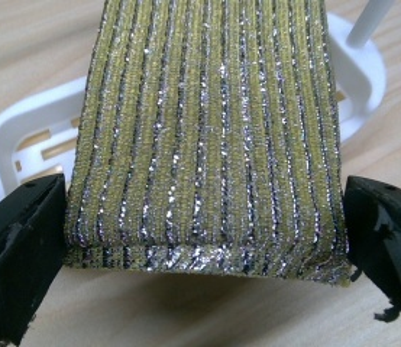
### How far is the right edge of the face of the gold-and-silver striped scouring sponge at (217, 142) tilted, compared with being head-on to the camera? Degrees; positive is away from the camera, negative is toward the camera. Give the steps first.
Normal (right, down, forward): [0.04, -0.32, -0.95]
Result: 6

